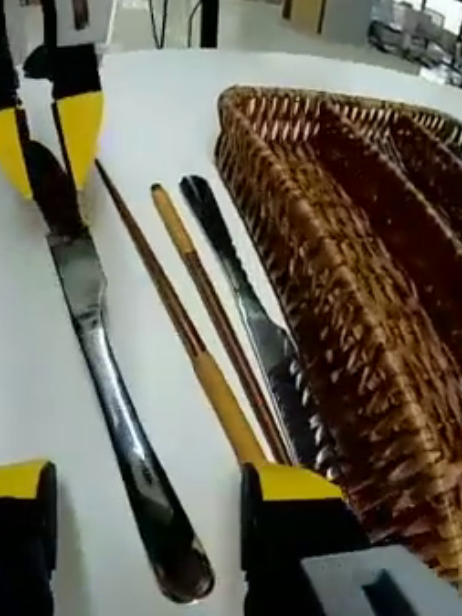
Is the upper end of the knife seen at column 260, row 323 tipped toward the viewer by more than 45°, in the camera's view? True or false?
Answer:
False
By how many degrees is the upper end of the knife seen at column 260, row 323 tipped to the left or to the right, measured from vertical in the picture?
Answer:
24° left
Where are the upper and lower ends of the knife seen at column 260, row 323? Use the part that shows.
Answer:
column 188, row 176 and column 320, row 473
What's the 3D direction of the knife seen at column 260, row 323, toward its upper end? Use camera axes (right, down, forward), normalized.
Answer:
(-0.33, -0.78, 0.52)
